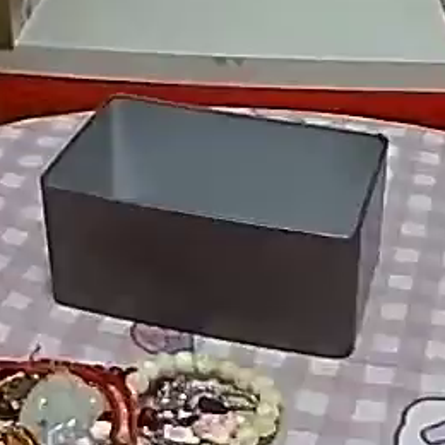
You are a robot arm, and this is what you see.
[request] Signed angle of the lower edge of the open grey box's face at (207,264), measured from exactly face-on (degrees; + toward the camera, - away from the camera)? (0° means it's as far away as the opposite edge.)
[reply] -35
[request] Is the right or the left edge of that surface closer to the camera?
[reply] right
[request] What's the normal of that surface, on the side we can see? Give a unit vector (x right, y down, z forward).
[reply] x=-0.27, y=0.52, z=-0.81
